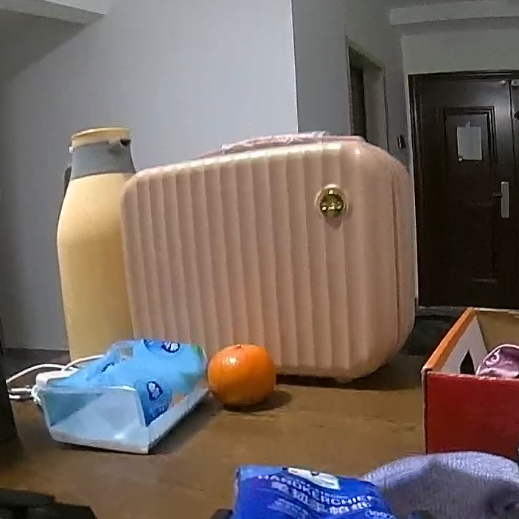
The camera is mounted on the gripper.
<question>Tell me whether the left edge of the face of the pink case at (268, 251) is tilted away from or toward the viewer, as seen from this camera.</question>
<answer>Away from the viewer.</answer>
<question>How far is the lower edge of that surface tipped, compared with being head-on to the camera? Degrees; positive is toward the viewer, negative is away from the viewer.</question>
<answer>-6</answer>
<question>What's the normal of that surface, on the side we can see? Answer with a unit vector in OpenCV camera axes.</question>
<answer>x=-0.45, y=0.10, z=-0.89</answer>
